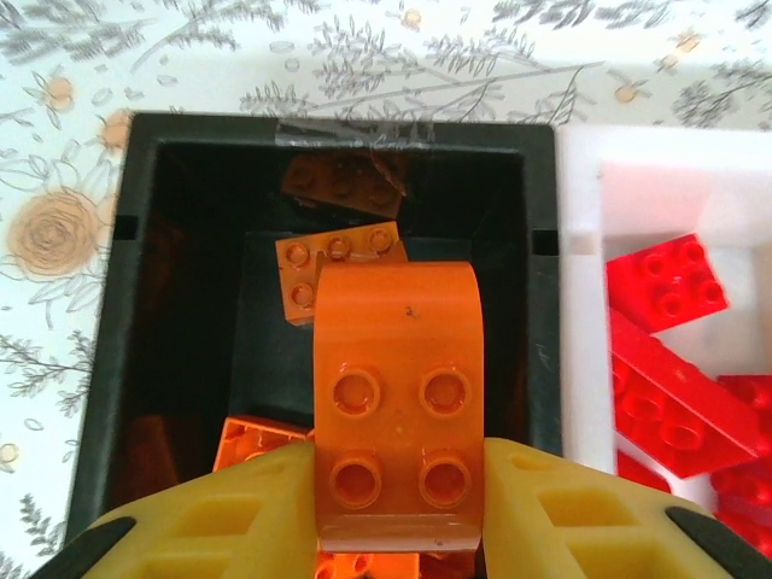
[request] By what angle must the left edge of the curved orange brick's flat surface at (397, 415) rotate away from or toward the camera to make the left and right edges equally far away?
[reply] turn it away from the camera by 1 deg
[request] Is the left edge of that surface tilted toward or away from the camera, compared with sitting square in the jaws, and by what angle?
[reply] toward the camera by 1 deg
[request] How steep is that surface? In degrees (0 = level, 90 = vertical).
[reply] 11 deg
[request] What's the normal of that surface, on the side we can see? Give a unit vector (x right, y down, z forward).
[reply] (-0.01, 0.00, -1.00)
